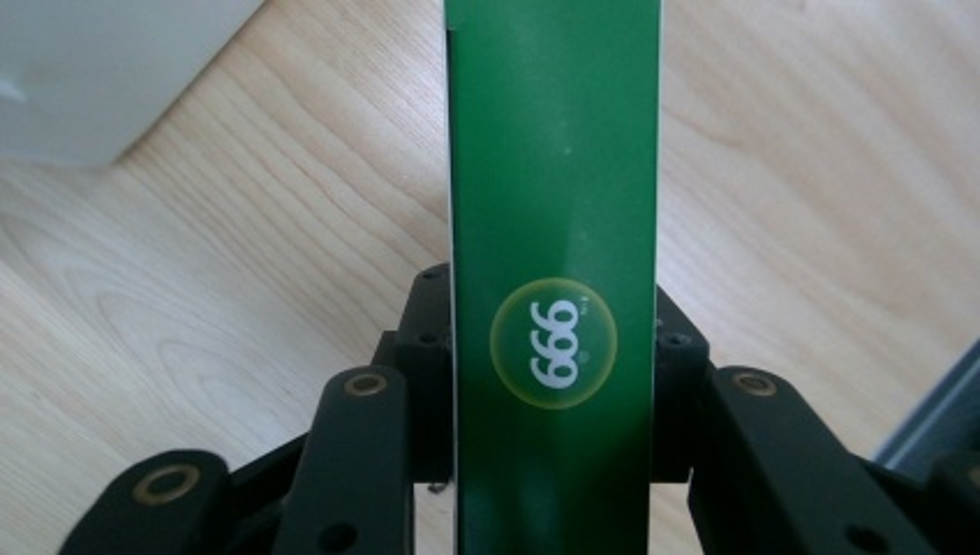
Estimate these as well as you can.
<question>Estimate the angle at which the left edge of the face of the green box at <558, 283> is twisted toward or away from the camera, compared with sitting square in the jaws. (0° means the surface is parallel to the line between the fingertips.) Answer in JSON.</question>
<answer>{"direction": "away", "degrees": 1}</answer>
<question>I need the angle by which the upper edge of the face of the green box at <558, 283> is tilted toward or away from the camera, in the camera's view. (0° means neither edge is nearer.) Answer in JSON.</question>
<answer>{"direction": "toward", "degrees": 7}</answer>
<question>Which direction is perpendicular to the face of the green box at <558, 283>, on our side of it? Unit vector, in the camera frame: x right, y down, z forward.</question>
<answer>(-0.01, 0.10, -0.99)</answer>
